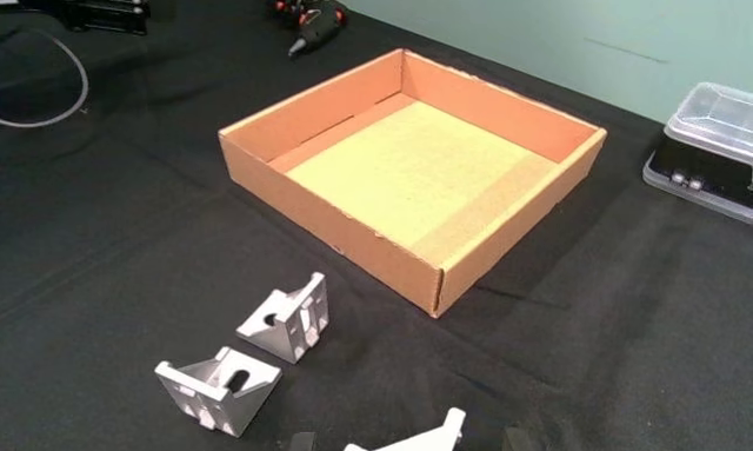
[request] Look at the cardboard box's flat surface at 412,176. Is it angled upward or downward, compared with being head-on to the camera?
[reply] Up
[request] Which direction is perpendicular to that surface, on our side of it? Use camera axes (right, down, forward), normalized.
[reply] [0.02, -0.75, -0.66]
